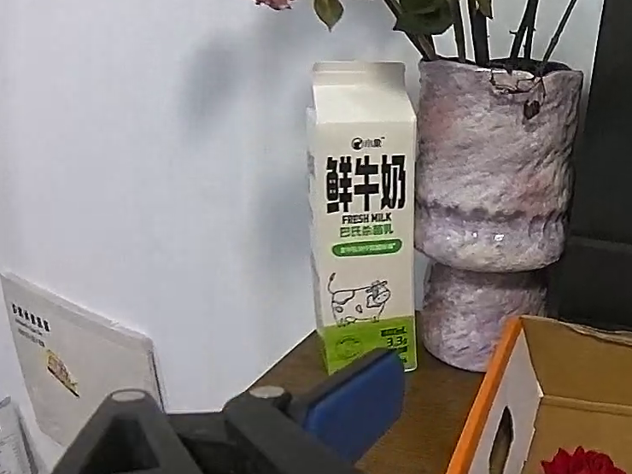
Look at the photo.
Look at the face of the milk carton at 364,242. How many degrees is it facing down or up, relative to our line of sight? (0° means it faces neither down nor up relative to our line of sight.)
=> 19 deg down
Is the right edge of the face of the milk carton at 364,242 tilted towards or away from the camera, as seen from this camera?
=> Away
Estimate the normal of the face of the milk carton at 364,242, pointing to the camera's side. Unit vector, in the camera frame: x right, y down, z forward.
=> x=0.10, y=0.32, z=-0.94
